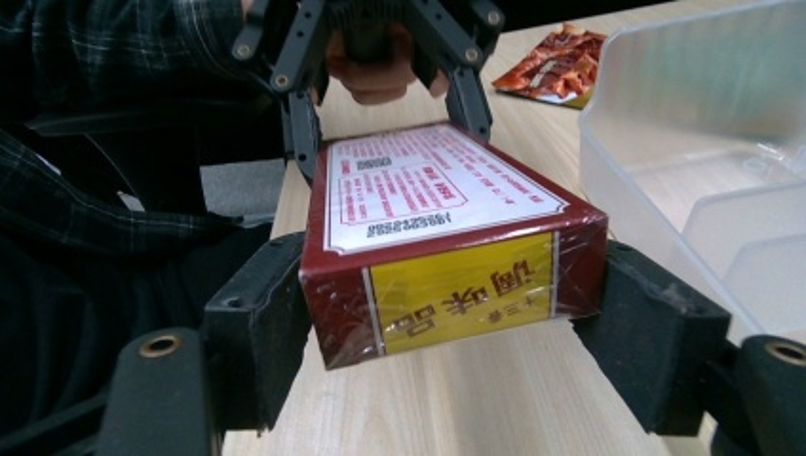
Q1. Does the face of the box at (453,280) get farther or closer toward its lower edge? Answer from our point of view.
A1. farther

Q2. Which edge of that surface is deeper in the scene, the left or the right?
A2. right

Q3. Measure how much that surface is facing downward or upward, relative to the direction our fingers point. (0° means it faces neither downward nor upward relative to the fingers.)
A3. 2 deg down

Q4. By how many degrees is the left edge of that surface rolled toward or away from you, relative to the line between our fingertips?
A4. 9 deg toward

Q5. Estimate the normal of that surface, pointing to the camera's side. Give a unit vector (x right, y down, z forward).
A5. (0.16, 0.34, -0.93)

